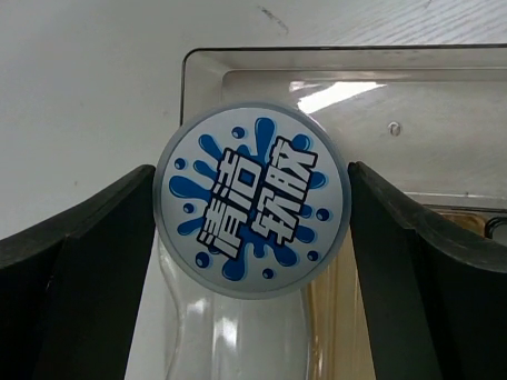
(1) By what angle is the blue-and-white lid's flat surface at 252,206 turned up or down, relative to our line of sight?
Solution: 9 deg down
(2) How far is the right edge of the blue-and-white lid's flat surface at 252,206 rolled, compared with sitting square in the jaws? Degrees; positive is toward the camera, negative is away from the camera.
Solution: 6
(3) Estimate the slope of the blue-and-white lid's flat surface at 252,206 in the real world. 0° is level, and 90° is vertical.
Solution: 8 deg
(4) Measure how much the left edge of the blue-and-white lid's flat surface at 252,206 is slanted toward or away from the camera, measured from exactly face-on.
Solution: 8 deg away
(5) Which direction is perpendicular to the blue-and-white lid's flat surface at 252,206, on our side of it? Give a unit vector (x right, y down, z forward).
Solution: [-0.14, 0.12, -0.98]
